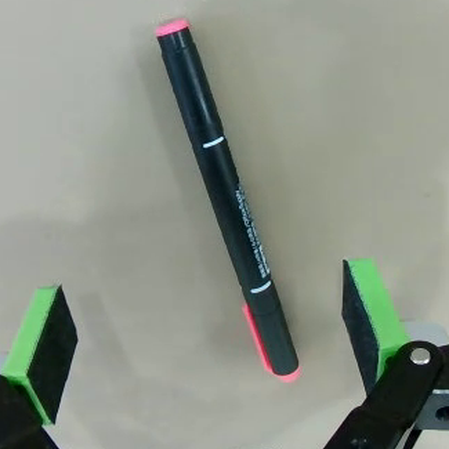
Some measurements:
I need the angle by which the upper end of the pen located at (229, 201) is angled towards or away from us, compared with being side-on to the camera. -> 31° towards
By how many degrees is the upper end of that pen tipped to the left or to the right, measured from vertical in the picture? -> 18° left
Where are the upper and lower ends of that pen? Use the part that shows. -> (170, 21) and (287, 382)
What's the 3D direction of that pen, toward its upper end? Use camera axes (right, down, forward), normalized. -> (-0.28, -0.83, -0.48)
